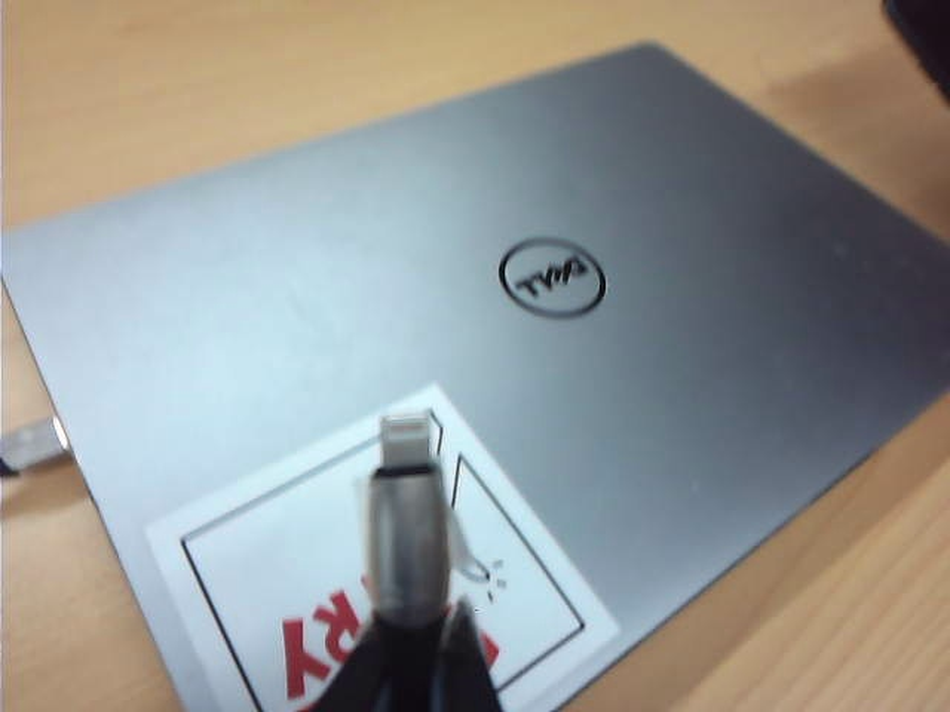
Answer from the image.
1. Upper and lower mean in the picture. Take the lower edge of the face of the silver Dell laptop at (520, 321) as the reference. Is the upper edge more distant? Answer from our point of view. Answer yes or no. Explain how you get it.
Normal (right, down, forward): x=0.09, y=-0.60, z=-0.79
Result: yes
